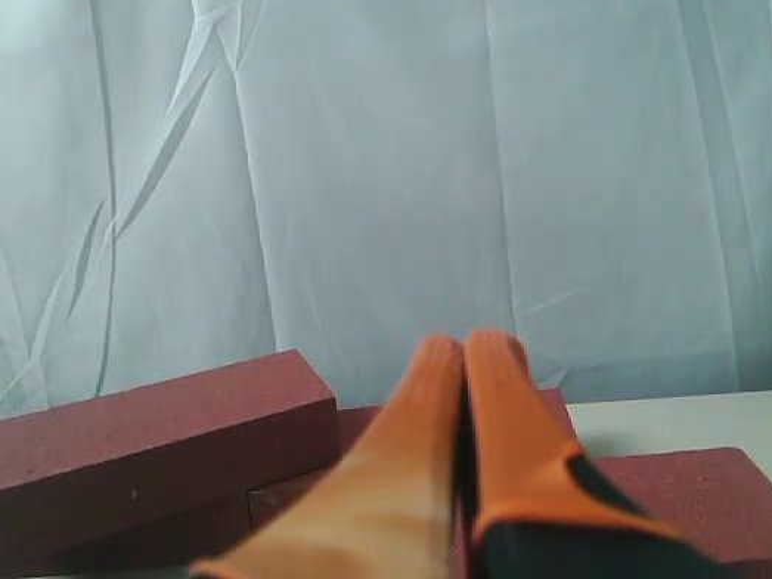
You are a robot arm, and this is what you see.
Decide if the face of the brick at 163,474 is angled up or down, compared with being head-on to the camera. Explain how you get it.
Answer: Normal (right, down, forward): (0.35, 0.21, -0.91)
Result: Down
